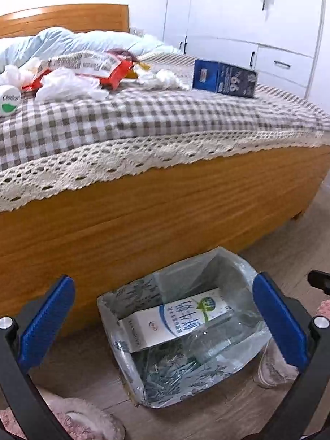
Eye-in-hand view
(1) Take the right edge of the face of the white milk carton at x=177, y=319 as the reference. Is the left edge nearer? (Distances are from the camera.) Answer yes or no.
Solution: yes
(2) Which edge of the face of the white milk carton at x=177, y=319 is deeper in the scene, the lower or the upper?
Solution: the upper edge
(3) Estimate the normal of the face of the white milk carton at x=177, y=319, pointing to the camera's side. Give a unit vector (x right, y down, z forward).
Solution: x=0.24, y=-0.70, z=-0.67
